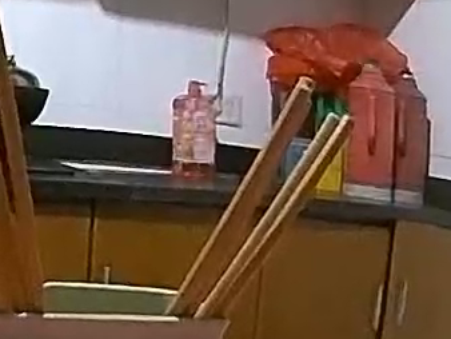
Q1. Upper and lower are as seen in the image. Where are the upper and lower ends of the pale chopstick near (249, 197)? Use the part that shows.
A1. (310, 80) and (182, 313)

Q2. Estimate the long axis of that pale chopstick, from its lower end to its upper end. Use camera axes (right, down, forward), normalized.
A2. x=0.50, y=-0.86, z=-0.01

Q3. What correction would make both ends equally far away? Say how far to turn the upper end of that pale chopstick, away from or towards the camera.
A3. turn it 2 degrees away from the camera

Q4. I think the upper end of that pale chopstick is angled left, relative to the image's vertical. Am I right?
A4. no

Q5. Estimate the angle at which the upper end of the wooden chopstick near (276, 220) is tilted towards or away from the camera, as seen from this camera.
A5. 3 degrees away from the camera

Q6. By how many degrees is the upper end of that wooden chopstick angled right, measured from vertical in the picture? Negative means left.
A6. 35

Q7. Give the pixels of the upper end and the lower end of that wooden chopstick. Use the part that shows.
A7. (347, 115) and (201, 322)

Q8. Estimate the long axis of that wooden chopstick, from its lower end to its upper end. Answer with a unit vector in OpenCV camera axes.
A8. x=0.59, y=-0.81, z=0.06

